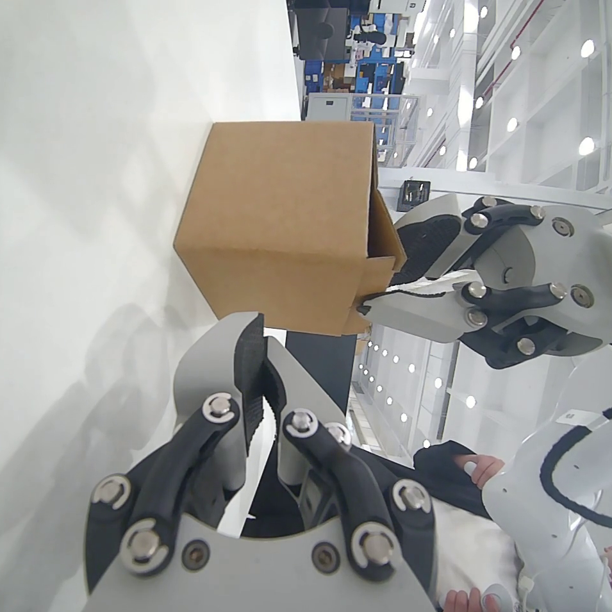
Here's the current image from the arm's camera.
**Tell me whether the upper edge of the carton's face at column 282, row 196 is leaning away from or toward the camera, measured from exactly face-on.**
Away from the camera.

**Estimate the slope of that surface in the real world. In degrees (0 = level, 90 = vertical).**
89°.

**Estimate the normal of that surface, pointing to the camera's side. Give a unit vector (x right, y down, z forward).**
x=0.02, y=-0.46, z=-0.89

